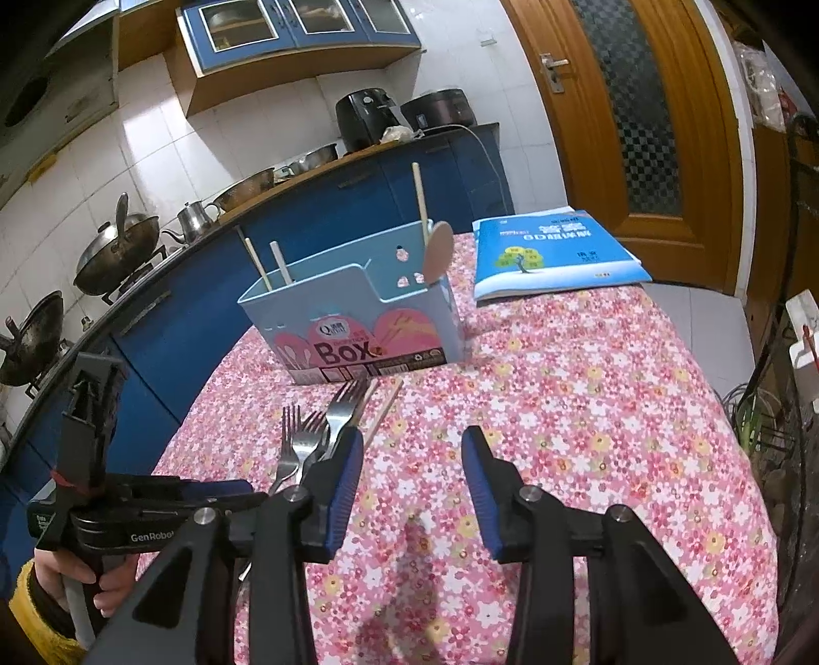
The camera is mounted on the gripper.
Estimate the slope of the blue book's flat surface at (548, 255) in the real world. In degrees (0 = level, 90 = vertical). 4°.
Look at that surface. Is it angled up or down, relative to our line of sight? Up.
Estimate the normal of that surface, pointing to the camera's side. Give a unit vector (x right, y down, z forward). x=-0.27, y=-0.81, z=-0.52
